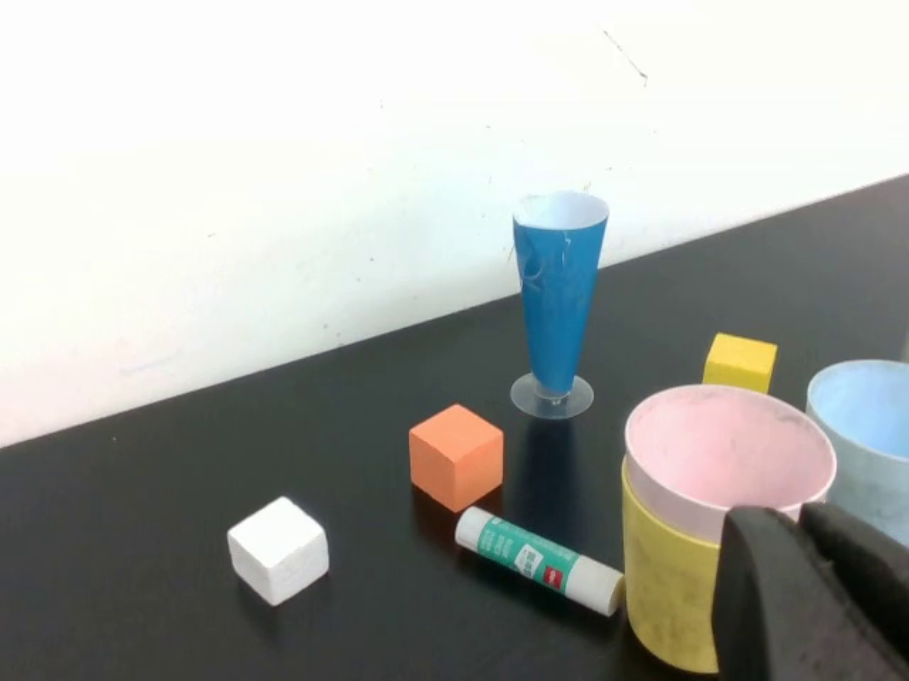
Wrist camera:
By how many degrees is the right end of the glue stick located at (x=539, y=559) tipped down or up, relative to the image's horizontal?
26 deg down.
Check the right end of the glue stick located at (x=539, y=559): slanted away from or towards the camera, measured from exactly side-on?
Towards the camera.
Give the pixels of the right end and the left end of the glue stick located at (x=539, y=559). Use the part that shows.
(x=622, y=600) and (x=459, y=519)
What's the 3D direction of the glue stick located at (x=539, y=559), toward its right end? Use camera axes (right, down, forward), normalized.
x=0.81, y=0.30, z=-0.51
